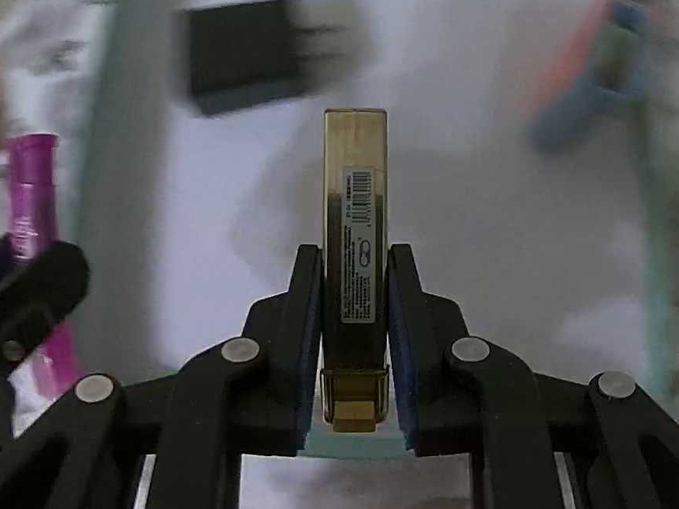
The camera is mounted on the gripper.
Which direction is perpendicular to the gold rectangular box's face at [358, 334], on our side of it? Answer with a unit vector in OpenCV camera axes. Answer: [-0.03, 0.18, -0.98]
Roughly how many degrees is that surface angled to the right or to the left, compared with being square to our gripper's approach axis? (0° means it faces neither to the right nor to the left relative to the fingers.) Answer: 1° to the left
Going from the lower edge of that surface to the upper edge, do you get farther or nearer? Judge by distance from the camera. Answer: nearer
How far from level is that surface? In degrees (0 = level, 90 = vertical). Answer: 14°
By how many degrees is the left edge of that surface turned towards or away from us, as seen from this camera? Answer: 0°
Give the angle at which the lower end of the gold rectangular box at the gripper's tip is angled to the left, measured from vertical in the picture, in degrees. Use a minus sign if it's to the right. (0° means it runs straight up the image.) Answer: 1
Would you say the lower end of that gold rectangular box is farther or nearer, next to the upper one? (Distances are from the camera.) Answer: farther
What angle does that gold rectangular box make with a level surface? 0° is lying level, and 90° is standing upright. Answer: 10°
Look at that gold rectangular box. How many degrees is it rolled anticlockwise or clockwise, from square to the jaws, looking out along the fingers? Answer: 0°
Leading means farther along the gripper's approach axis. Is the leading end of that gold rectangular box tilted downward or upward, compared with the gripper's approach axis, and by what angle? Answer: 68° upward
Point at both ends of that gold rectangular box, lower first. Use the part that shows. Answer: [352, 431] and [355, 109]
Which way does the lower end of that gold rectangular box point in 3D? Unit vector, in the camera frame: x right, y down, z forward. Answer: [-0.01, 0.99, 0.13]
